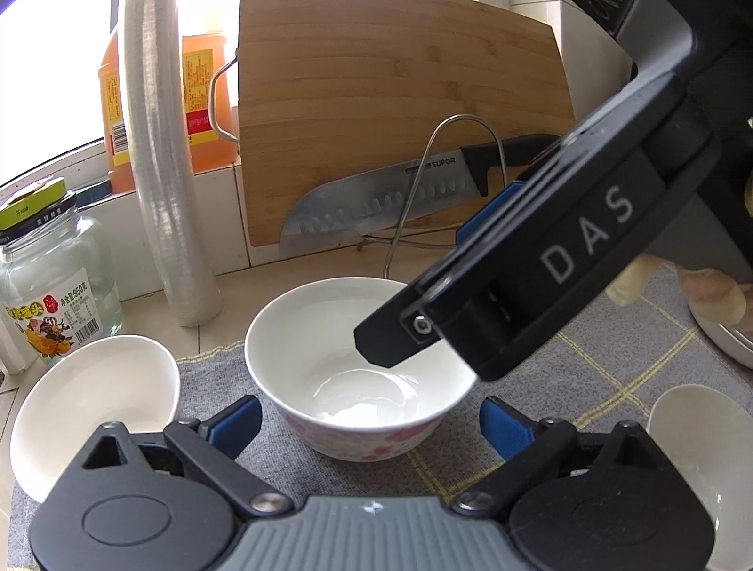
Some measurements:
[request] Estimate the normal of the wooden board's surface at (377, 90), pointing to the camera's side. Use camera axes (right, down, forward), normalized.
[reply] (0.28, 0.13, -0.95)
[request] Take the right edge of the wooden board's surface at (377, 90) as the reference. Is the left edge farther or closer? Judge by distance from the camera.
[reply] Closer.
